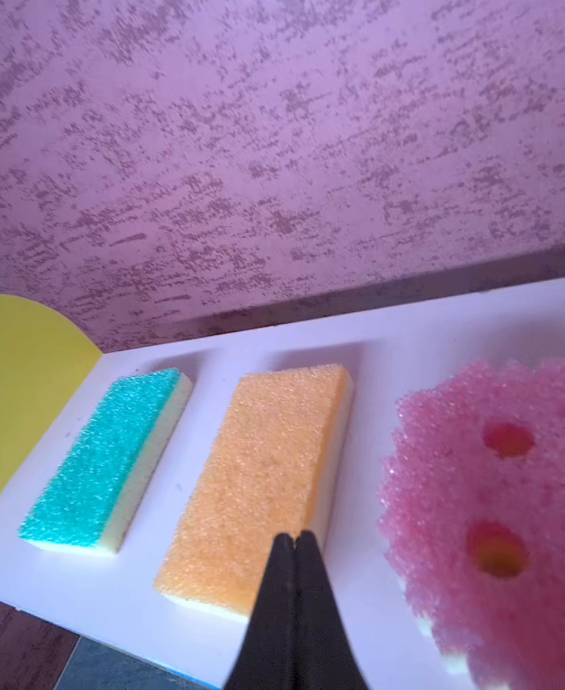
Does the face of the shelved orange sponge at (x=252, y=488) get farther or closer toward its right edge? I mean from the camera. Closer
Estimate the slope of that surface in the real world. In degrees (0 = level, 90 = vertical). 0°
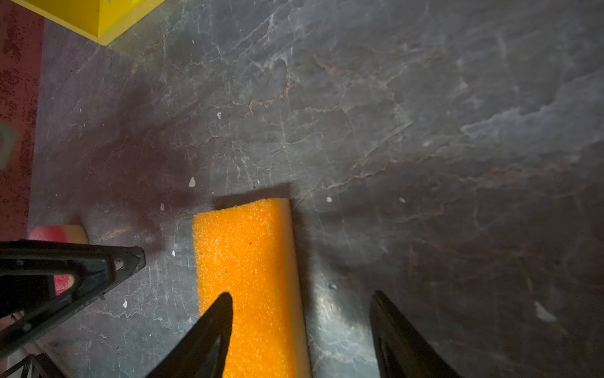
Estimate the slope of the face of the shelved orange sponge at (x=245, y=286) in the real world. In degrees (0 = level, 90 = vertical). 1°
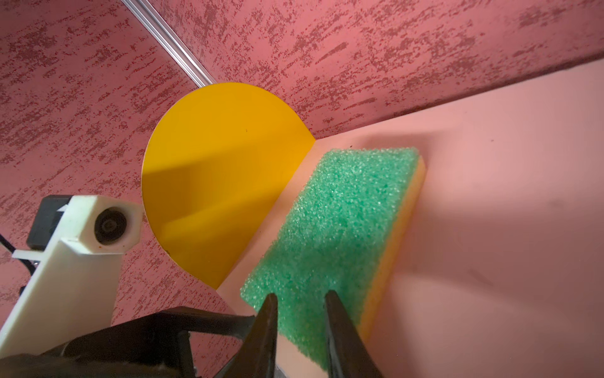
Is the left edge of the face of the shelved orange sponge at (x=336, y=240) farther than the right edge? Yep
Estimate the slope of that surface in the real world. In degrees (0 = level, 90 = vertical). 10°
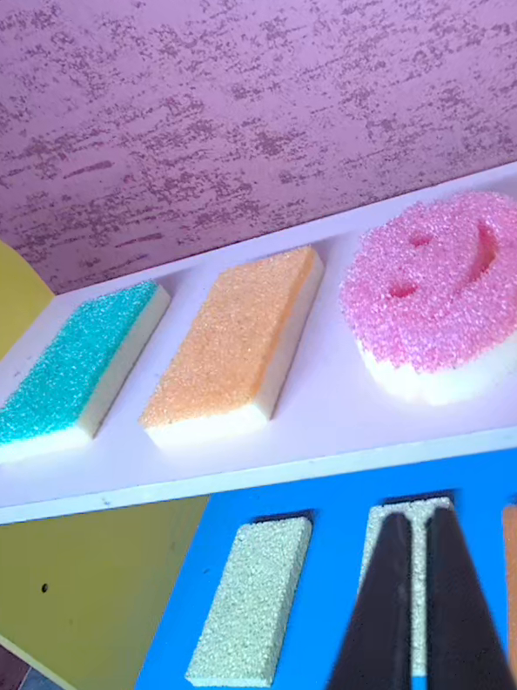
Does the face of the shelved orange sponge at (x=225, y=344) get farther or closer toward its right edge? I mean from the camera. Closer
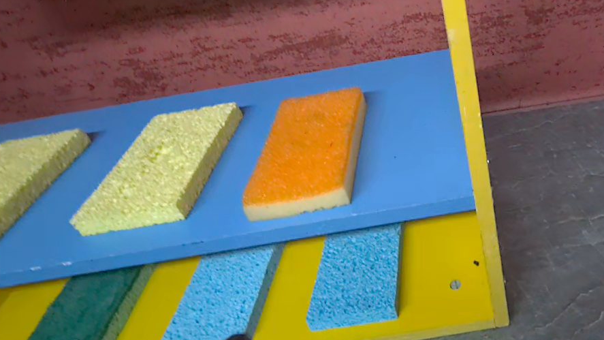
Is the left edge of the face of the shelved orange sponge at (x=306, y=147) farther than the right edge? Yep
